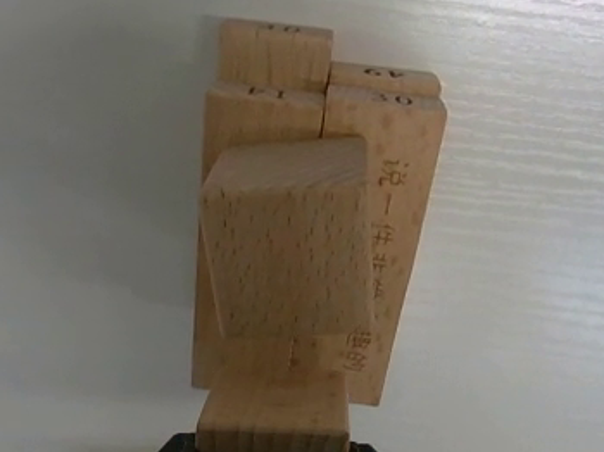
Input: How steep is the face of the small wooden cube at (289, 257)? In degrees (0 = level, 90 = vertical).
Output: 4 deg
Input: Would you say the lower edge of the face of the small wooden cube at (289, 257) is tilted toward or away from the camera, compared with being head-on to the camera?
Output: away
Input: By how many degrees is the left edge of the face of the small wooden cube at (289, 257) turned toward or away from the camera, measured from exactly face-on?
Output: 3 deg away
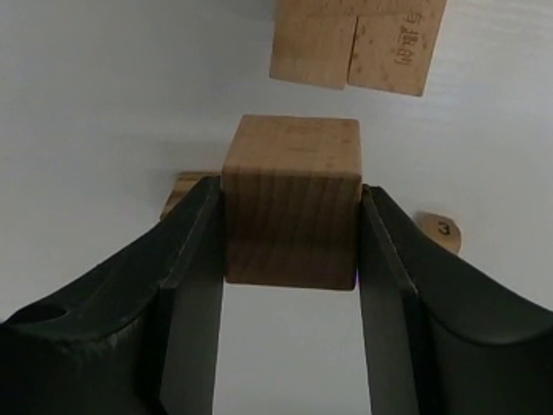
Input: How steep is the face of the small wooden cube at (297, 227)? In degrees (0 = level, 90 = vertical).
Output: 10 deg
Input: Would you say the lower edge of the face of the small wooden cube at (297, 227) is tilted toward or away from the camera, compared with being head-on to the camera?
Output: away
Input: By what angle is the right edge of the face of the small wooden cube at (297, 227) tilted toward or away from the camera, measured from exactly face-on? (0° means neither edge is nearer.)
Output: 8 deg toward
